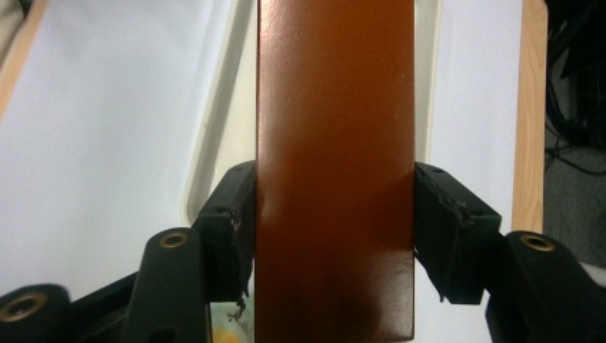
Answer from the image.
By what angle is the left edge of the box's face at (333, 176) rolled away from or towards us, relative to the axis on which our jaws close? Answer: 3° towards us
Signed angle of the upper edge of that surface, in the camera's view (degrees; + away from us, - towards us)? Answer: 1
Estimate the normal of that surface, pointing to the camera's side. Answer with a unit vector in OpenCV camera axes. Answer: [0.05, -0.03, -1.00]
